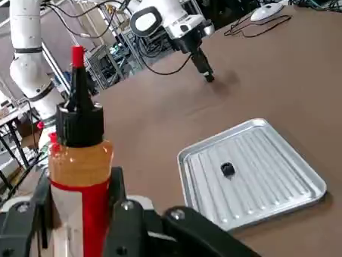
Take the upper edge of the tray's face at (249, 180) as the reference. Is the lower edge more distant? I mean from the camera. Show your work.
Normal (right, down, forward): [-0.45, -0.80, -0.39]
Result: Nope.

